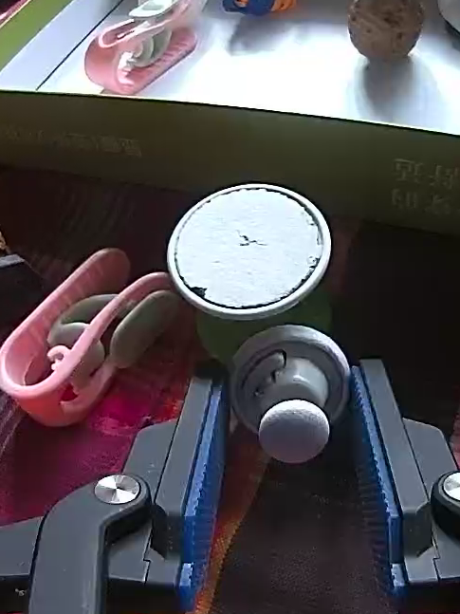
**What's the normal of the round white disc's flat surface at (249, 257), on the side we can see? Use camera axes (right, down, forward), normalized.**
[-0.17, -0.50, -0.85]

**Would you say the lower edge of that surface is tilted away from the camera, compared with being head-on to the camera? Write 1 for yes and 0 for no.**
0

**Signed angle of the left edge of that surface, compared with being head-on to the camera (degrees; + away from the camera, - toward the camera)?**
10

